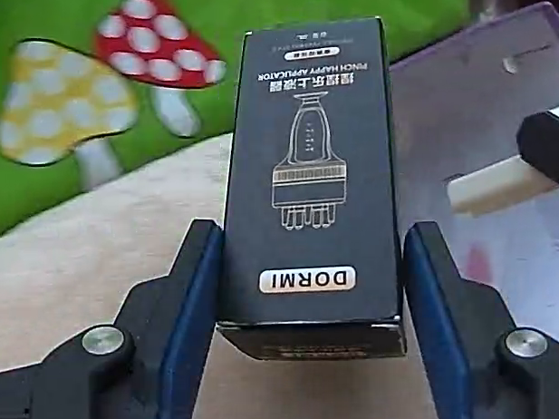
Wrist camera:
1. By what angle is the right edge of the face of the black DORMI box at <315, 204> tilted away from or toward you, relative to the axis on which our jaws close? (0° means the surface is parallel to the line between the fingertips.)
toward by 11°
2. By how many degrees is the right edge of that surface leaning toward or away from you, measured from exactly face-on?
toward by 10°
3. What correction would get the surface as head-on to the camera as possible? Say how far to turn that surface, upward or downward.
turn it down by 21°
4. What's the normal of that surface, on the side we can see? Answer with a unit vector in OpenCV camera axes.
[-0.23, -0.35, -0.91]
